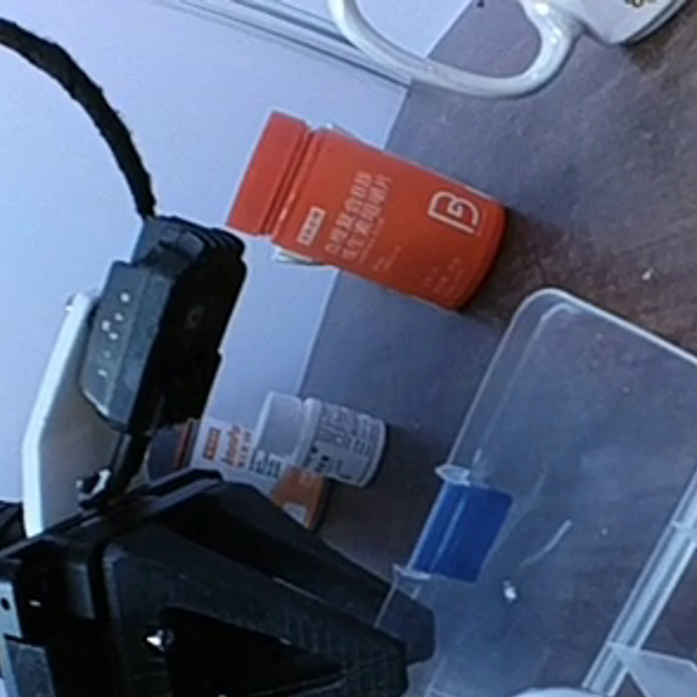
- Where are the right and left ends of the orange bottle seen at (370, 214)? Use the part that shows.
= (491, 263) and (247, 169)
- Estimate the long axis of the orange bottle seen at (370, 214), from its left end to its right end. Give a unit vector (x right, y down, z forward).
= (0.93, 0.33, 0.16)
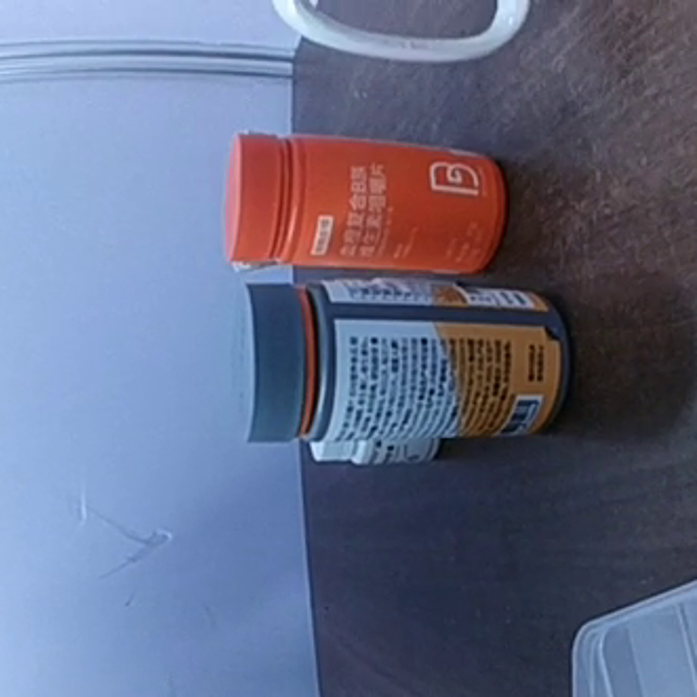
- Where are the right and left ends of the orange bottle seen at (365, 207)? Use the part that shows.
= (504, 221) and (225, 200)
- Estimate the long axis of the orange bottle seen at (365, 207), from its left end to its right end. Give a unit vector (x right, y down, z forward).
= (0.97, 0.02, 0.25)
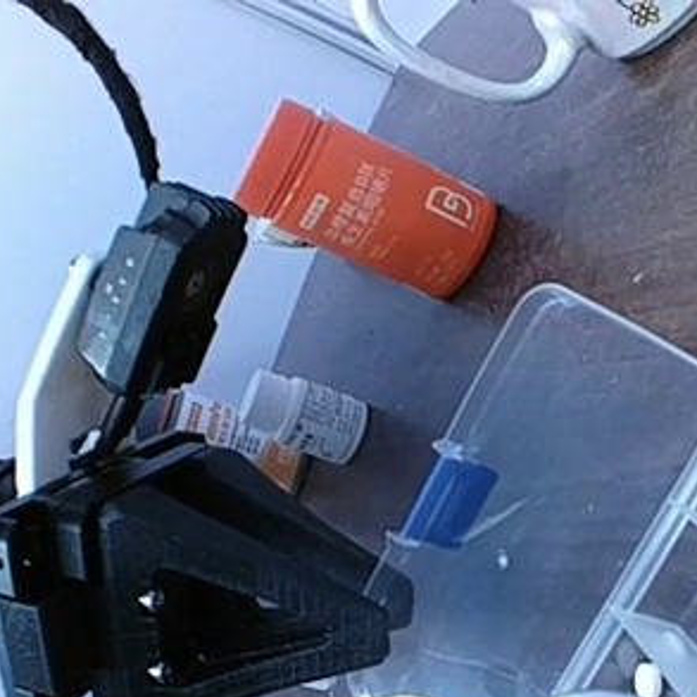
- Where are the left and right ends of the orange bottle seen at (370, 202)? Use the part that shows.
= (257, 148) and (481, 260)
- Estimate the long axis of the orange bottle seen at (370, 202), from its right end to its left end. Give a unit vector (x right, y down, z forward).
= (-0.89, -0.40, -0.23)
